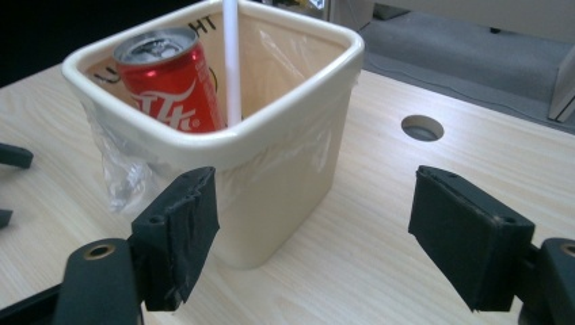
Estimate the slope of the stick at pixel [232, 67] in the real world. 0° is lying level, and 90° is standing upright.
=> 45 degrees
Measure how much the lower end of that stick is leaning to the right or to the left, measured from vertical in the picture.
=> 3 degrees to the right
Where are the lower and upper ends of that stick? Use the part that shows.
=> [235, 126] and [229, 0]
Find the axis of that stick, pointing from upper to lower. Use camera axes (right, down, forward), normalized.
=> [0.04, 1.00, 0.05]
